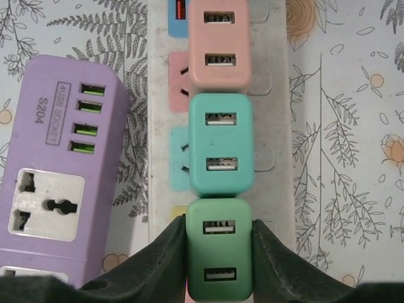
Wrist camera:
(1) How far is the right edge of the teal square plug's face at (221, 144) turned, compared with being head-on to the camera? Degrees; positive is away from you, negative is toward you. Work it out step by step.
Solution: Normal (right, down, forward): (0.00, -0.19, -0.98)
Result: 4
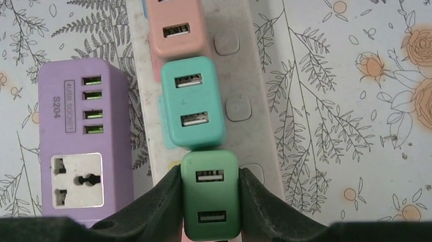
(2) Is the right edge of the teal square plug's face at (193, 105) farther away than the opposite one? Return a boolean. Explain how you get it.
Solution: Normal (right, down, forward): (-0.07, -0.10, -0.99)
Result: False
